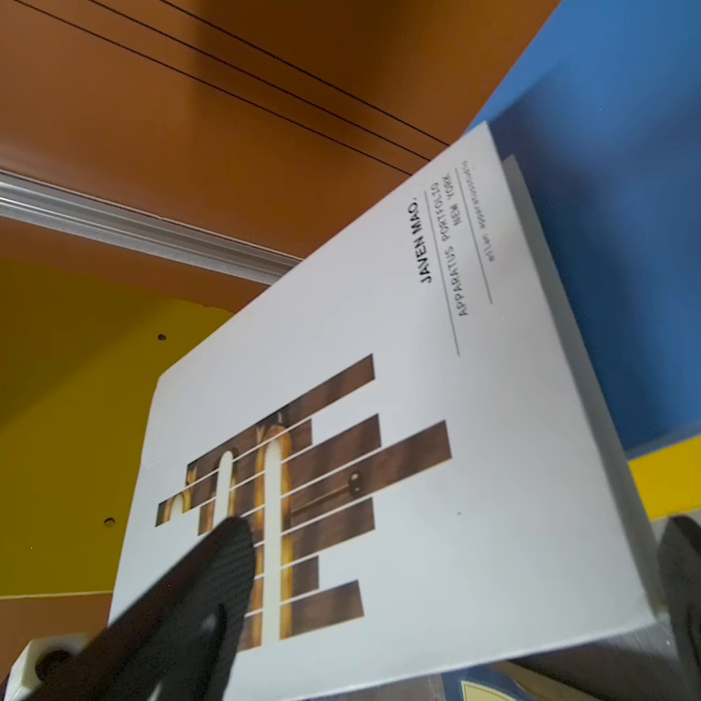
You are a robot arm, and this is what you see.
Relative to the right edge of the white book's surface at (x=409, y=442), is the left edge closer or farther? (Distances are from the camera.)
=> Farther
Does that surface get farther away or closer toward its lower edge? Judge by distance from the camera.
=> Closer
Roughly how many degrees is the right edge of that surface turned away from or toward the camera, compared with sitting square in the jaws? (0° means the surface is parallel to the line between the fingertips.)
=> Toward by 37 degrees
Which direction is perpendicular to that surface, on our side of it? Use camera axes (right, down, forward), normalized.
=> x=-0.74, y=-0.28, z=-0.61
